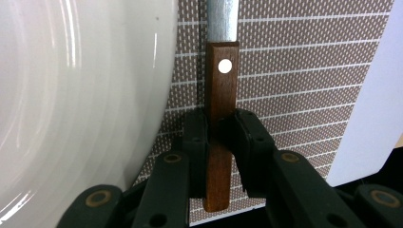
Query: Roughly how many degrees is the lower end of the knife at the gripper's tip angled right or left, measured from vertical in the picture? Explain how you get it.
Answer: Ends: lower [215, 211]; upper [222, 0]
Result: Left by 2 degrees.
